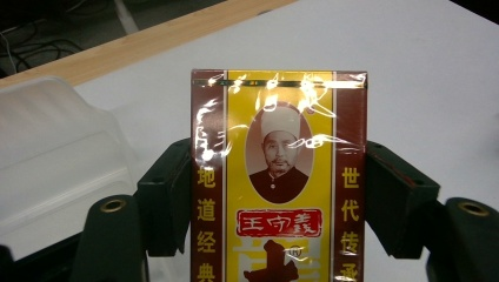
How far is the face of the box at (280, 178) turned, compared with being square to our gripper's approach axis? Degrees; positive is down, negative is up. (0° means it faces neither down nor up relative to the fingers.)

-21

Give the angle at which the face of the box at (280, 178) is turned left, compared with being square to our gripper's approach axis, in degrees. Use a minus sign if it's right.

-1

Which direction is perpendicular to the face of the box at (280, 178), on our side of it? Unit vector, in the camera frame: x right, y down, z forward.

[0.02, -0.06, -1.00]

